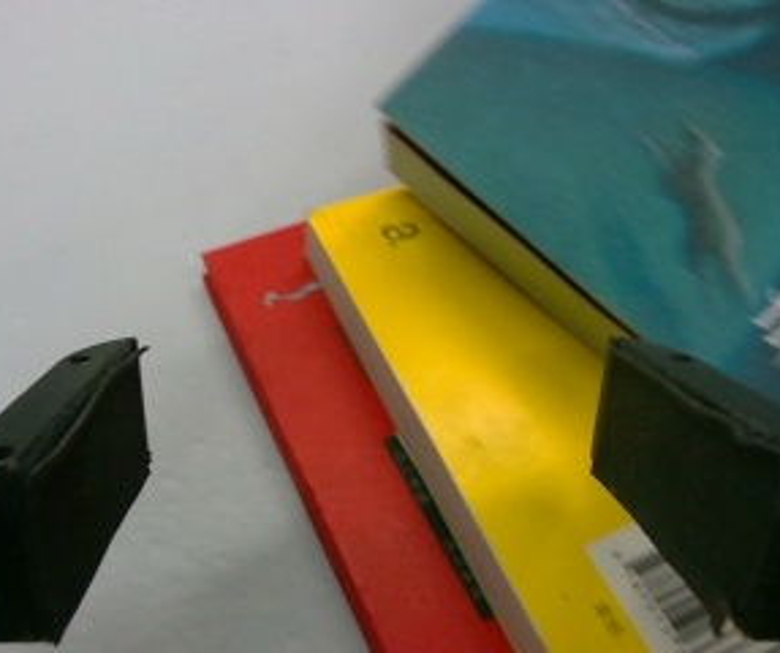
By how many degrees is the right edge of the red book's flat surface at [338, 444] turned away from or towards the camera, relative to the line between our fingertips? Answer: towards the camera by 1 deg
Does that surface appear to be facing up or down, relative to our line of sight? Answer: up
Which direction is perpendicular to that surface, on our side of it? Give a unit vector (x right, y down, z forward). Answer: [0.08, -0.58, -0.81]
